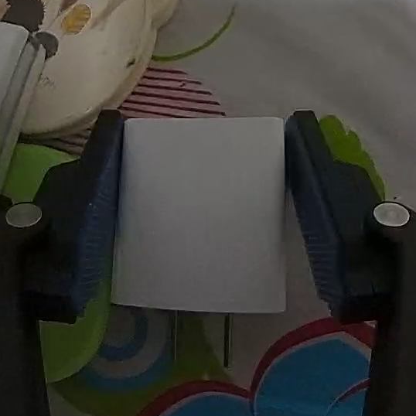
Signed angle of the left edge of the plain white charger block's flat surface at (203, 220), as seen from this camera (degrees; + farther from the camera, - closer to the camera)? 4
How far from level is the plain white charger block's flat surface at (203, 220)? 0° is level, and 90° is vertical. 14 degrees.
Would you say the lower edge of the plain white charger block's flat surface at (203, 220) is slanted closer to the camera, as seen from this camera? Nope.
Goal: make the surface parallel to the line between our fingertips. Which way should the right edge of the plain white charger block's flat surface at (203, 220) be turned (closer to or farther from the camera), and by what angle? Turn it farther from the camera by 4 degrees.
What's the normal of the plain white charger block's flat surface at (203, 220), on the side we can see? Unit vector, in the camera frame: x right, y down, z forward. [-0.06, 0.15, -0.99]
